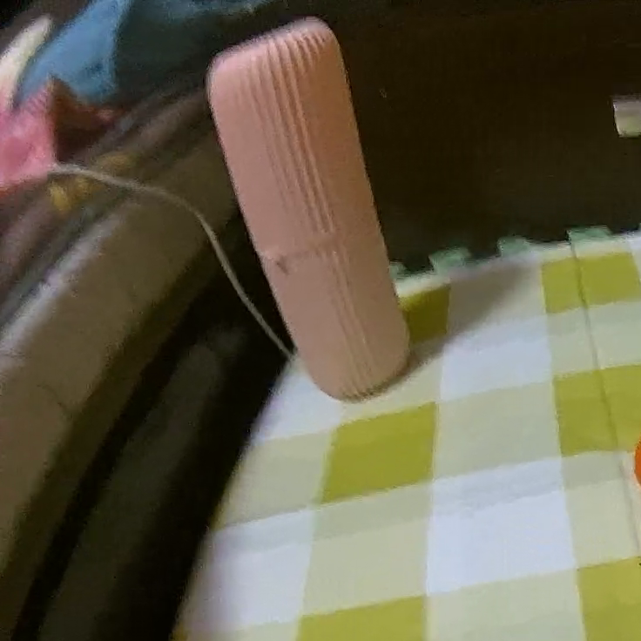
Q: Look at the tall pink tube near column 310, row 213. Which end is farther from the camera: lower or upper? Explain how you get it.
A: Ends: upper column 261, row 35; lower column 377, row 391
Axis, lower to upper (right, down, forward): x=-0.38, y=-0.82, z=-0.43
Result: lower
